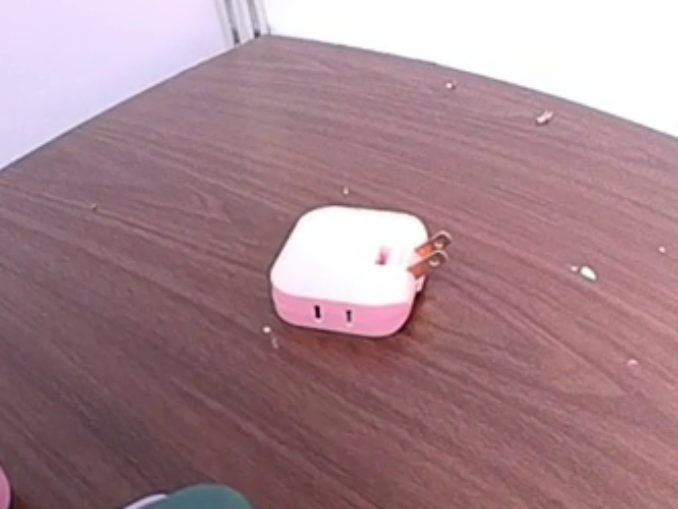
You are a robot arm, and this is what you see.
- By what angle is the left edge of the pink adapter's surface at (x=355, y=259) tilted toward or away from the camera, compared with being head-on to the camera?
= 4 degrees away from the camera
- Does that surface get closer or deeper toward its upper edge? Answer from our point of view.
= deeper
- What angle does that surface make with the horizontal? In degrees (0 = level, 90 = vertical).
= 2 degrees
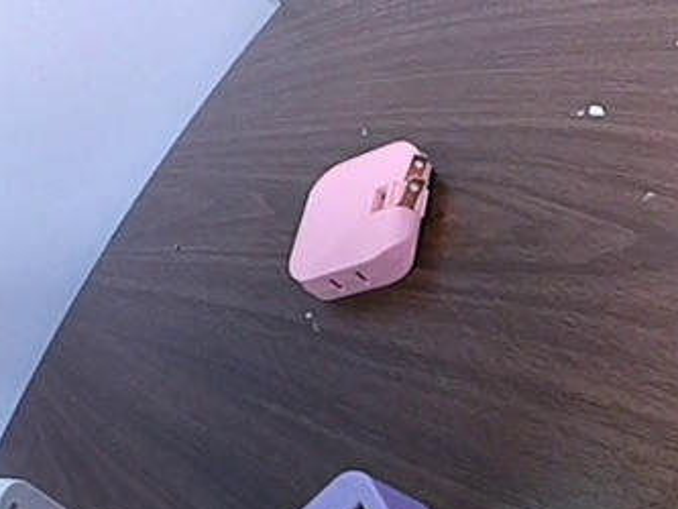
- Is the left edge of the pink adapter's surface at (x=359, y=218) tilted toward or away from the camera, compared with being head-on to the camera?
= away from the camera
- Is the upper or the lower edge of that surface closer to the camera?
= the lower edge
